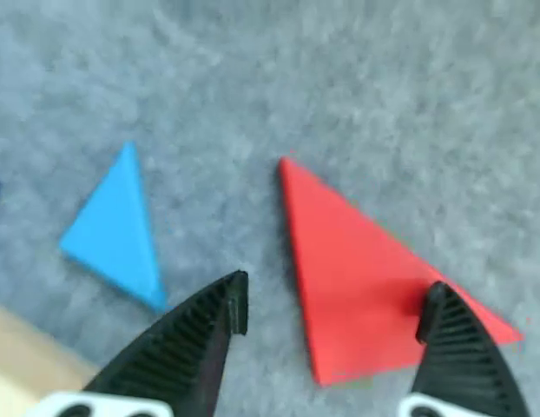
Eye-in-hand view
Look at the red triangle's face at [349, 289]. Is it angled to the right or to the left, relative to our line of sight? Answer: right
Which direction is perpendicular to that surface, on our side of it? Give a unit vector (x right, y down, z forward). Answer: [0.12, 0.01, -0.99]
